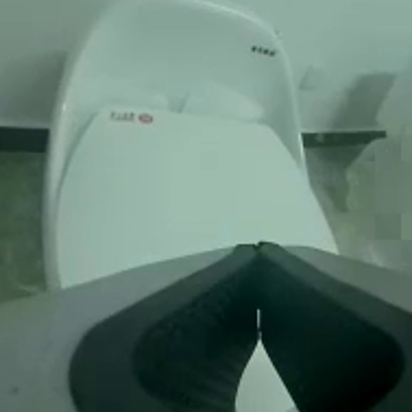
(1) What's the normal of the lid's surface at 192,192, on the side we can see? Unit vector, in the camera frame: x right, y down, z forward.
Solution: (0.31, -0.48, -0.82)
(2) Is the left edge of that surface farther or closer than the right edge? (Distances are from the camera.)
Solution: Closer
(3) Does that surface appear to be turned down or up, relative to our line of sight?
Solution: Up
